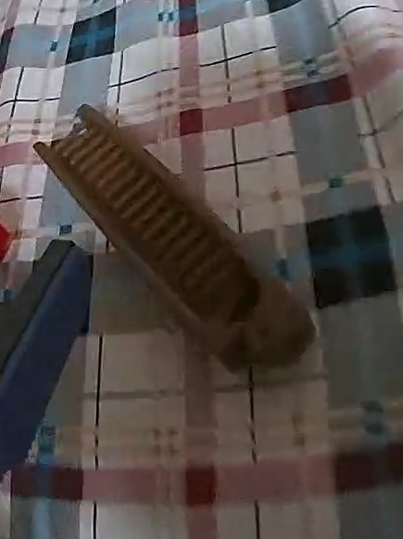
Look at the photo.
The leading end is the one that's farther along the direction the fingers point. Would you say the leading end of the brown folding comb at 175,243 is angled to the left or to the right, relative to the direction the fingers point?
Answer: Left.
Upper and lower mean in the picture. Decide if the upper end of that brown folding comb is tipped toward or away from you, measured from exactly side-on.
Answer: Away.
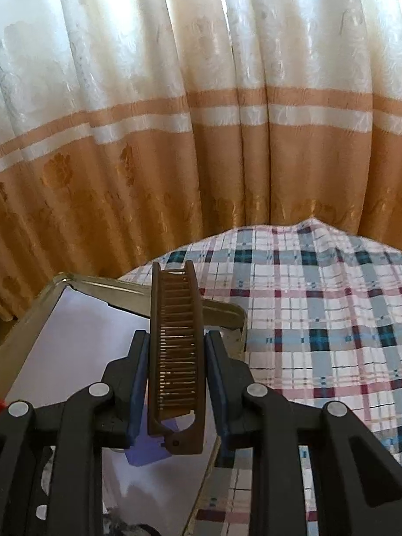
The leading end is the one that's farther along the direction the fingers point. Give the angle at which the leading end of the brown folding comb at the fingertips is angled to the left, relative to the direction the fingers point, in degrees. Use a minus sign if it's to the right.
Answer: -1
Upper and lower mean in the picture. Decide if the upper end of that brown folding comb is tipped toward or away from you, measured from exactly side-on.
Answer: Away.
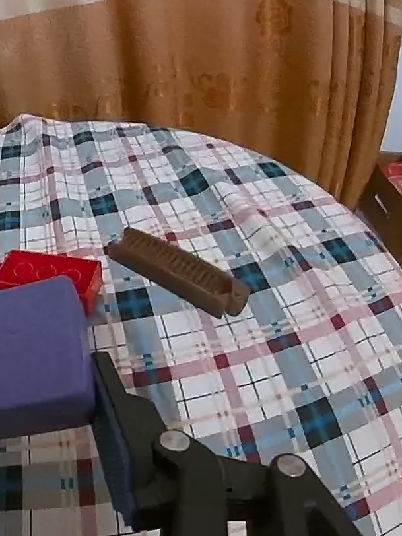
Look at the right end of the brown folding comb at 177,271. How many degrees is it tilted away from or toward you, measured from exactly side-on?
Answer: 24° toward.
